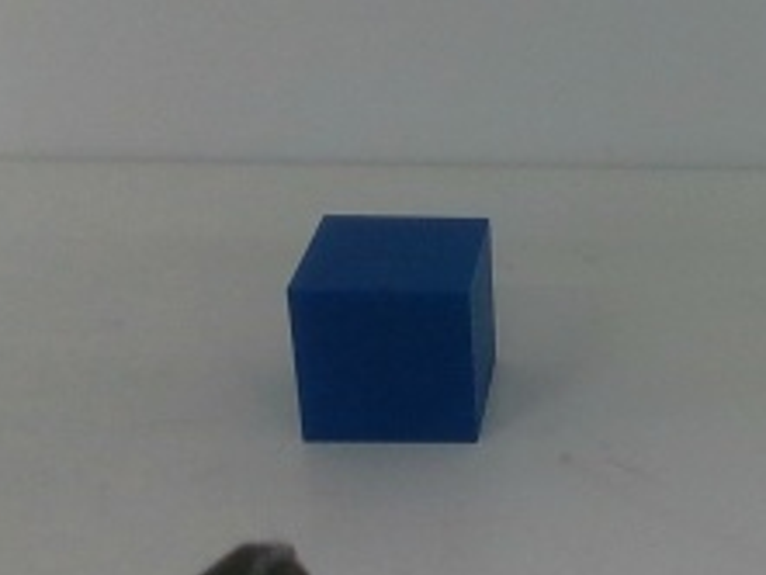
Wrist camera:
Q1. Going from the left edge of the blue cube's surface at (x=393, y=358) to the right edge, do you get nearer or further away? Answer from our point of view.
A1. nearer

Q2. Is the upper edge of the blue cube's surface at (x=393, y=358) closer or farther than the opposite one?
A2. closer

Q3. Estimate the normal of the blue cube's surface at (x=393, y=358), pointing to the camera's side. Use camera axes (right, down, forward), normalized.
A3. (-0.14, 0.55, -0.82)

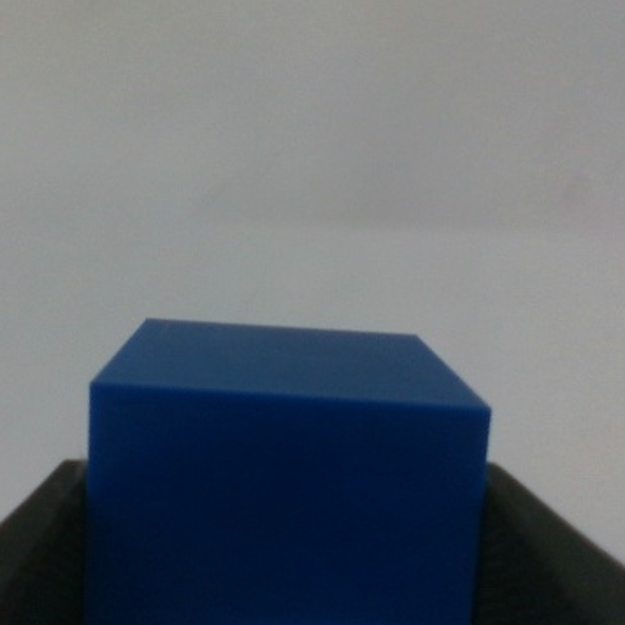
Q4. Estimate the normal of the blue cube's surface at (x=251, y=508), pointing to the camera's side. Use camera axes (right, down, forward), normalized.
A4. (0.18, 0.02, -0.98)

